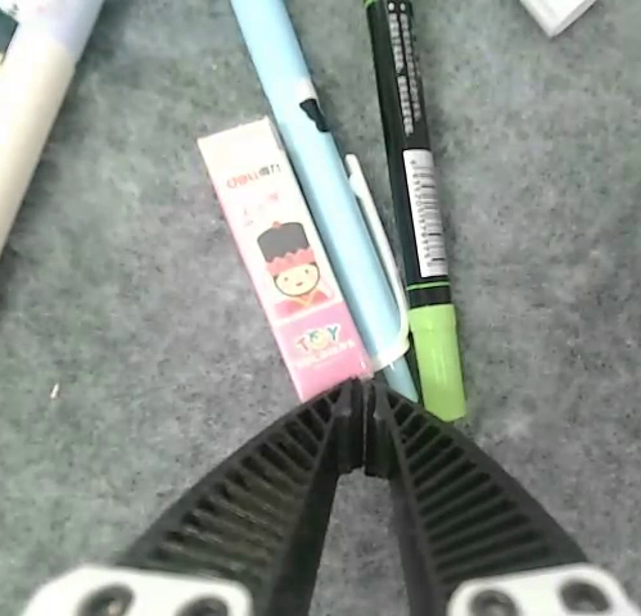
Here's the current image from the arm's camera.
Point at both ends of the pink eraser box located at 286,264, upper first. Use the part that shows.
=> 231,128 and 338,389
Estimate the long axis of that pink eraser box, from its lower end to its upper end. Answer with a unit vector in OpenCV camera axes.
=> x=-0.37, y=-0.93, z=0.07
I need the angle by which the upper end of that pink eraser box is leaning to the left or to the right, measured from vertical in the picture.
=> Left by 22 degrees.
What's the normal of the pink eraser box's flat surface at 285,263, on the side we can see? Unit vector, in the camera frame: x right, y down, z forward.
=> x=-0.02, y=-0.06, z=-1.00
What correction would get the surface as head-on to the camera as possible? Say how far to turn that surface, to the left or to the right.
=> Turn it right by 5 degrees.
